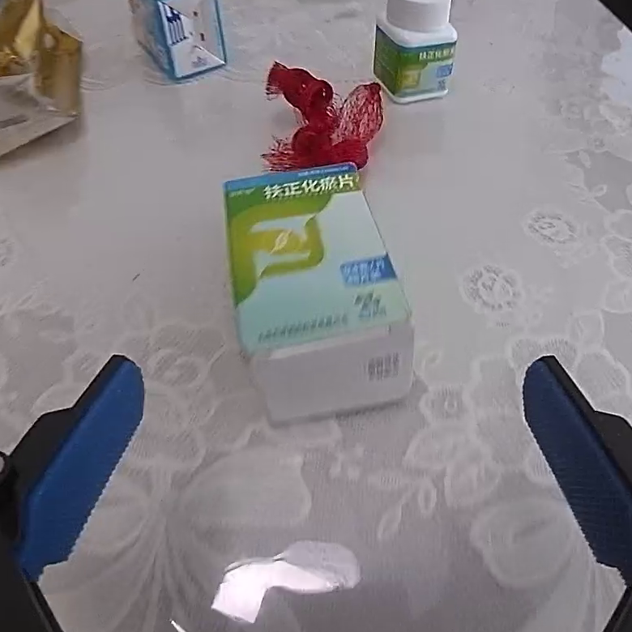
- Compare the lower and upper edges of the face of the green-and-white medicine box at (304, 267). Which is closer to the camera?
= Lower
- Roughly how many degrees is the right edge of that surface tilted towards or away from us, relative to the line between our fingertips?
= 2° towards
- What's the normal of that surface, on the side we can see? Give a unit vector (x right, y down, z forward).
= x=-0.06, y=-0.57, z=-0.82
